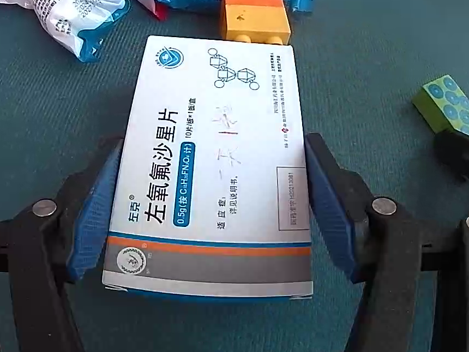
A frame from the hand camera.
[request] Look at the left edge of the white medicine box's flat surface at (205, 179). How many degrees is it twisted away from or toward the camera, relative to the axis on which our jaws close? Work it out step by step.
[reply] Normal (right, down, forward): [0.12, -0.36, -0.92]
Line between the fingertips: [1.00, -0.01, 0.06]
Result: 3 deg toward the camera
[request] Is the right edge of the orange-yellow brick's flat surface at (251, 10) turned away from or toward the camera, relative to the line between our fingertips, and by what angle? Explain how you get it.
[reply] Normal (right, down, forward): [0.12, -0.37, -0.92]
Line between the fingertips: [1.00, -0.01, 0.06]
Result: 4 deg away from the camera
